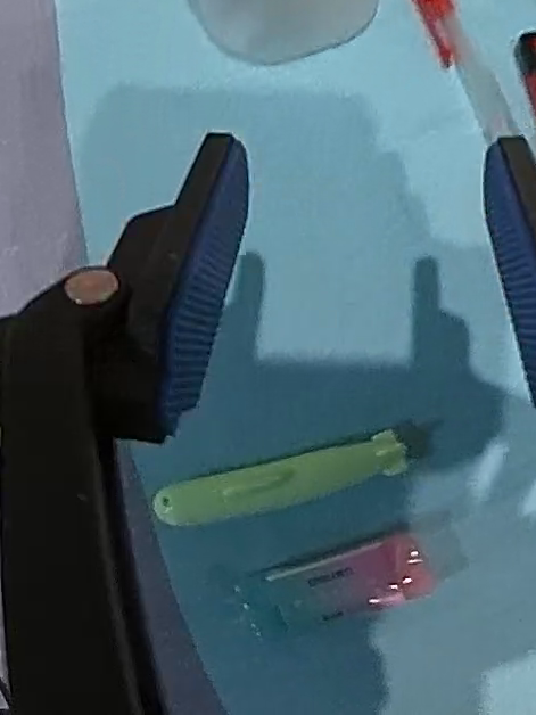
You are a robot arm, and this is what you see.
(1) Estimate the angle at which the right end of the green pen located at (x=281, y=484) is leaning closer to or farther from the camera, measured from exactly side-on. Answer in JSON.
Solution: {"direction": "closer", "degrees": 4}
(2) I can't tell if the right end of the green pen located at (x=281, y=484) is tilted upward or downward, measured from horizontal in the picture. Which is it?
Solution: Up
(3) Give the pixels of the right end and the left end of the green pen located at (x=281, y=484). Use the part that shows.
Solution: (x=406, y=446) and (x=153, y=510)
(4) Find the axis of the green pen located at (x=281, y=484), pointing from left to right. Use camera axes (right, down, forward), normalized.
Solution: x=0.96, y=-0.28, z=-0.03
